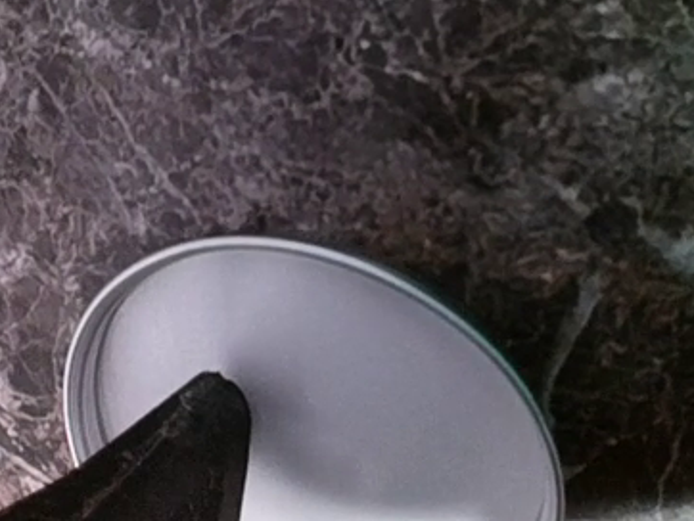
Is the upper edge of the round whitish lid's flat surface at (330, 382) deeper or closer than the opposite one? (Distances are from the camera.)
Closer
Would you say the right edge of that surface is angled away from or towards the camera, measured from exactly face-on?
Towards
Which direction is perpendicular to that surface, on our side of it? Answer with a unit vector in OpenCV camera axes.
x=-0.27, y=0.26, z=-0.93
